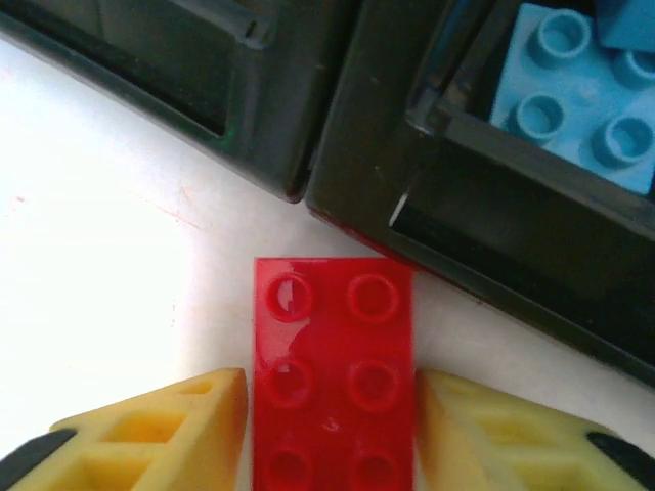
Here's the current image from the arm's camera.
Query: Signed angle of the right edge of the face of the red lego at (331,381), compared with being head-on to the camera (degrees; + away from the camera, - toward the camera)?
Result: -2
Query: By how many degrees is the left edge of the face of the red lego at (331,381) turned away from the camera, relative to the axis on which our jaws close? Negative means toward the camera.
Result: 2
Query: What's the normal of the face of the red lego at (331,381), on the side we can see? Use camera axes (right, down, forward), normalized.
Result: (-0.04, -0.03, -1.00)
